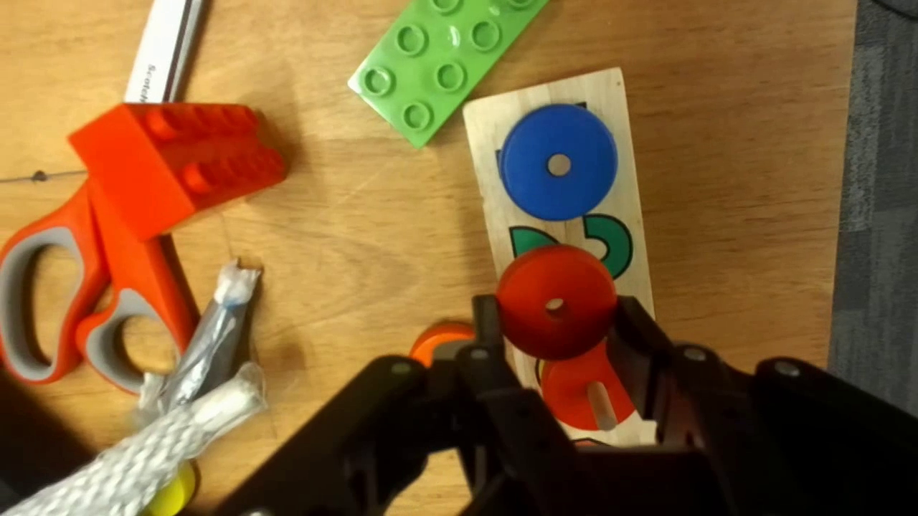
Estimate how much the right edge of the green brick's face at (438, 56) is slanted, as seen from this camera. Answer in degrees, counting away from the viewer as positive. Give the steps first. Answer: Normal (right, down, forward): (-0.03, 0.26, -0.97)
Result: -4
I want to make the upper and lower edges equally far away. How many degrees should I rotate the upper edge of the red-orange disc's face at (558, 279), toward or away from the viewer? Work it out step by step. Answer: Normal (right, down, forward): (-0.04, 0.10, -0.99)
Result: Turn it 8° away from the viewer.
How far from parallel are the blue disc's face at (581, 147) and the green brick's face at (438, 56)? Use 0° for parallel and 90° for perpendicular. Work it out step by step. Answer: Normal (right, down, forward): (-0.06, 0.25, -0.97)
Other normal: (-0.03, 0.26, -0.97)
Result: 2°.
